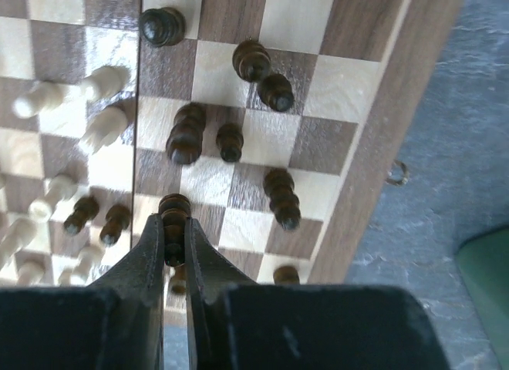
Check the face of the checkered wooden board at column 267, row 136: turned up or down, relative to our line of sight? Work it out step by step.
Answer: Normal (right, down, forward): (0.08, 0.44, -0.89)
Result: Down
